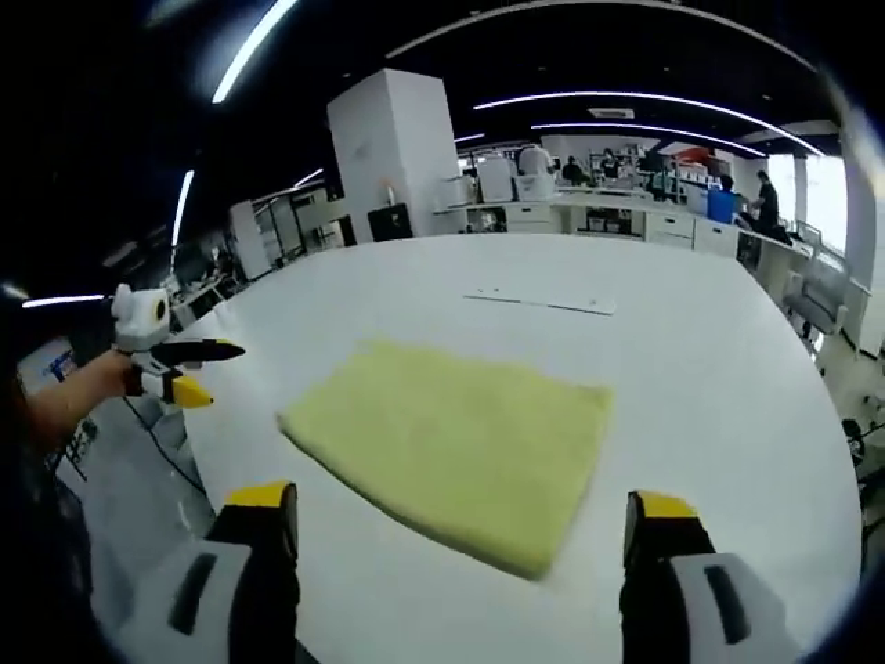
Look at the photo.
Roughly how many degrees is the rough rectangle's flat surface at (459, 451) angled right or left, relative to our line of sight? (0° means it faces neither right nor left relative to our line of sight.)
Left by 11 degrees.

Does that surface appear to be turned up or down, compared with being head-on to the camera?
Up.

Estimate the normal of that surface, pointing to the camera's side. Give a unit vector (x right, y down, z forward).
[-0.19, -0.85, -0.49]

